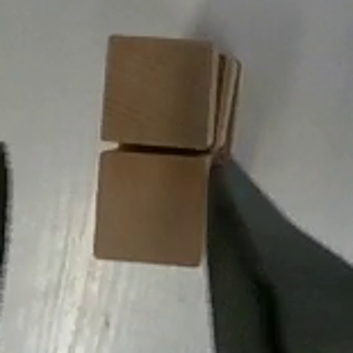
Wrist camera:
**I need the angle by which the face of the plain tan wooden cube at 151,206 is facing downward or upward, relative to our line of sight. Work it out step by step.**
Normal (right, down, forward): [-0.12, 0.07, -0.99]
Result: Down by 6 deg.

